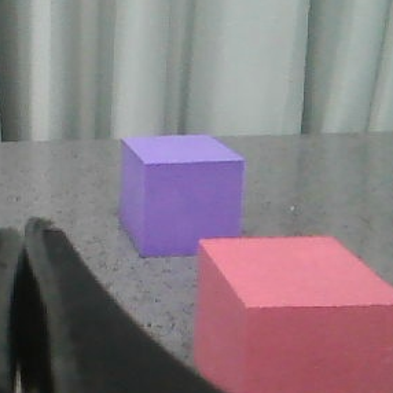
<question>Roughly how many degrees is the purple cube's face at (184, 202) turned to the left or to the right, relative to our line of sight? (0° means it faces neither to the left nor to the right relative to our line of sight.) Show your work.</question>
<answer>Normal (right, down, forward): x=0.31, y=0.33, z=-0.89
Result: 18° right.</answer>
